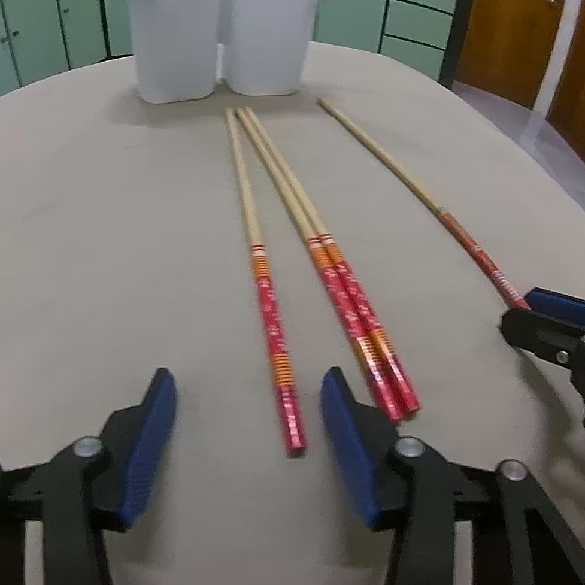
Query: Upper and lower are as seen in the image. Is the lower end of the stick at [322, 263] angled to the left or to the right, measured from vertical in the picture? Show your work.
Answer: Ends: lower [394, 422]; upper [239, 109]
Result: to the right
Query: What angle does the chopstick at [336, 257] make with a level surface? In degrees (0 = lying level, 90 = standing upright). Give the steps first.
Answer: Ends: lower [414, 413]; upper [246, 108]
Axis, upper to lower (right, down, forward): (0.32, 0.76, -0.56)
Up: (0.11, -0.61, -0.78)
Result: 0 degrees
